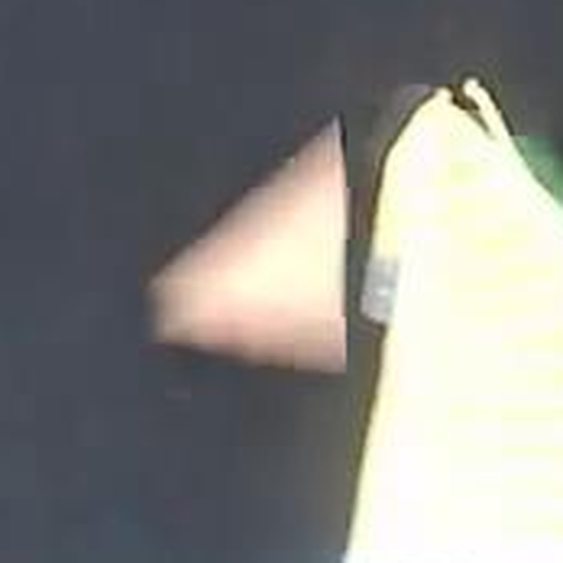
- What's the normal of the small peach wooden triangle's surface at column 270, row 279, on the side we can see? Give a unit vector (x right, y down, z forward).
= [0.27, -0.18, -0.94]
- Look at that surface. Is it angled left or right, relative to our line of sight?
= Right.
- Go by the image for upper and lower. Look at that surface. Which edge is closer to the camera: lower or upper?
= Lower.
